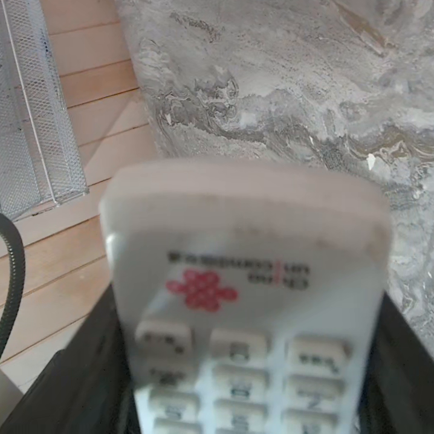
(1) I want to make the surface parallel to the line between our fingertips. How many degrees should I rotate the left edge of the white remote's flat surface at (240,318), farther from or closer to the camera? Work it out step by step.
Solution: Normal (right, down, forward): x=-0.16, y=0.62, z=-0.77
Line between the fingertips: x=1.00, y=0.00, z=-0.04
Result: turn it closer to the camera by 8 degrees
